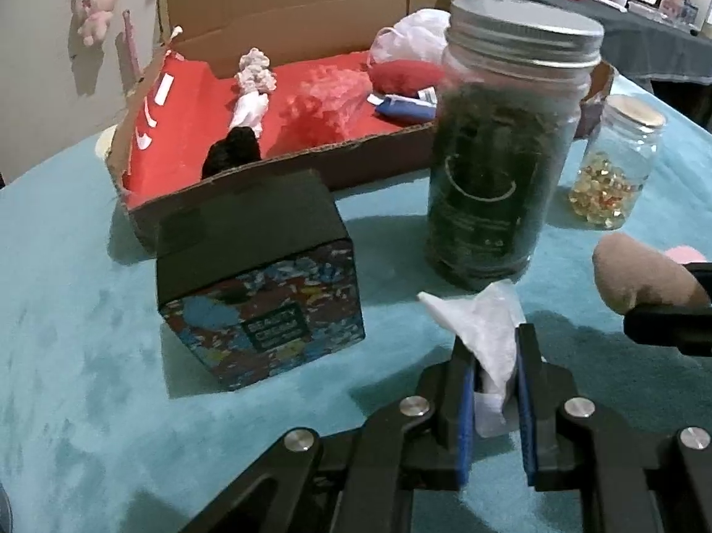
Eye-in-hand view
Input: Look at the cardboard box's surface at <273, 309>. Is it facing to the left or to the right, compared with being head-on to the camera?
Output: Right
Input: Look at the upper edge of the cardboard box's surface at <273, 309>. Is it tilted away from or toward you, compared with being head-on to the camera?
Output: Toward
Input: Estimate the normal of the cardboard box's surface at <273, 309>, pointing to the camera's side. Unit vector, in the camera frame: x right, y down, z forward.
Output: [0.36, 0.70, -0.61]
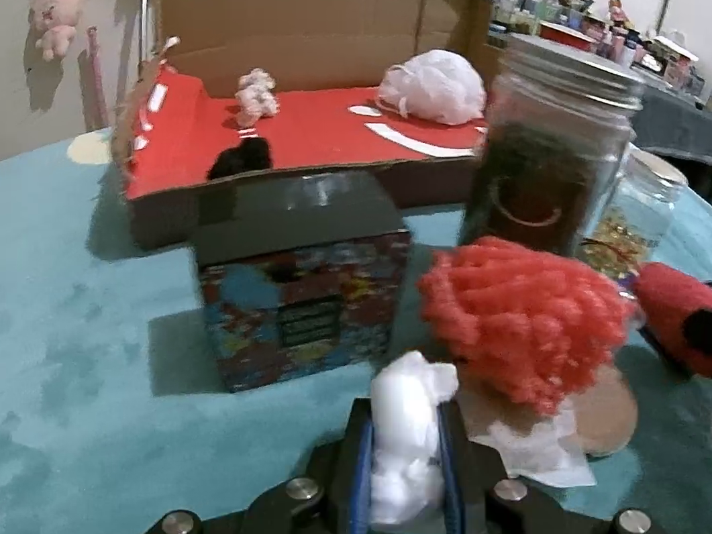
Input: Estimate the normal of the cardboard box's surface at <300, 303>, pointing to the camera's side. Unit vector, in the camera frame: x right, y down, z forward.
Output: [0.34, 0.64, -0.69]
